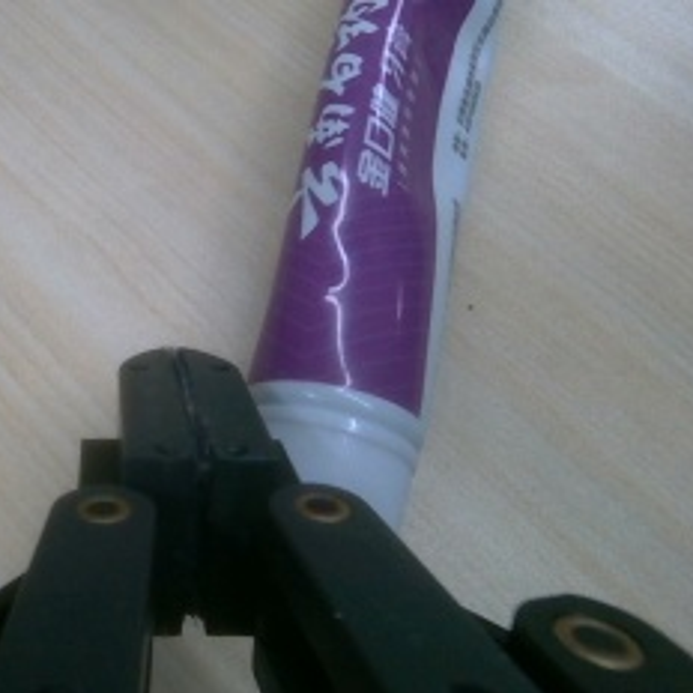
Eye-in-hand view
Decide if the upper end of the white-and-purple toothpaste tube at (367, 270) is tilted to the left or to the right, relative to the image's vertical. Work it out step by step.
Ends: upper (415, 0); lower (324, 508)
Result: right
